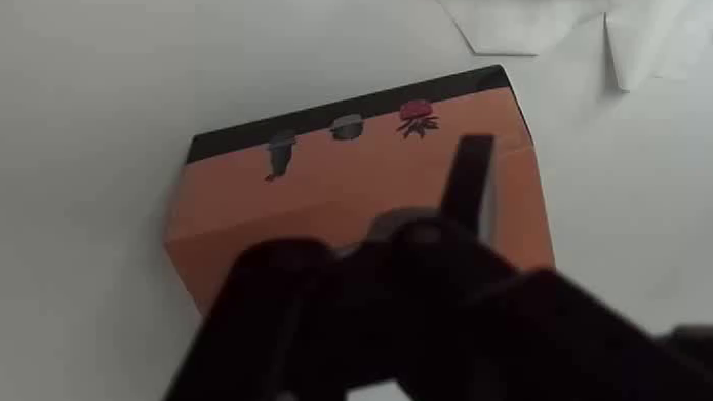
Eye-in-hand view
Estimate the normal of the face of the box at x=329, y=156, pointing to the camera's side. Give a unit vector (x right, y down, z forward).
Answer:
x=-0.28, y=-0.76, z=-0.58
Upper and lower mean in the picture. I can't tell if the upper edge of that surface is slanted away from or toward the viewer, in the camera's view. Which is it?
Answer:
Away from the viewer.
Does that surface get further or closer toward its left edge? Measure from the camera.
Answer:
Further.
